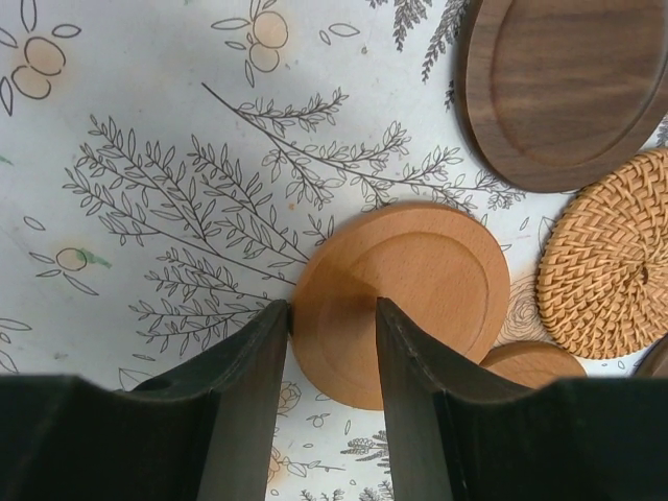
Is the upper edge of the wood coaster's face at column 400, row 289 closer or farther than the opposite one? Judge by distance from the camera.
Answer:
closer
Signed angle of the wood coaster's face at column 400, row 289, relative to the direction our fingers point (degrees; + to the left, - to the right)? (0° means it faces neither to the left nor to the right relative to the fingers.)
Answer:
-14
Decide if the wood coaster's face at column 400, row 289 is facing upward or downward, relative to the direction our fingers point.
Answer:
upward
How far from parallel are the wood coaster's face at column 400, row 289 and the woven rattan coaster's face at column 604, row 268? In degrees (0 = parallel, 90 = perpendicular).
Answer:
2 deg
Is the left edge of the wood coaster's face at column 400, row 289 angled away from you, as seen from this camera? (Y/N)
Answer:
N
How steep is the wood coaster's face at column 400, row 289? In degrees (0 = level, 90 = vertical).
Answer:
1 deg
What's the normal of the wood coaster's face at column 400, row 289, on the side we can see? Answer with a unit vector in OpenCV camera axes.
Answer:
(0.22, 0.37, -0.90)
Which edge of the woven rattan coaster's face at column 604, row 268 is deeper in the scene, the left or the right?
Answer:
the right edge
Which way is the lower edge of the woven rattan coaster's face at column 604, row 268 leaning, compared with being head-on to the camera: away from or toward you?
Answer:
away from me
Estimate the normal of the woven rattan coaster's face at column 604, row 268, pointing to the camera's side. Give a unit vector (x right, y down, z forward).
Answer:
(0.23, 0.35, -0.91)
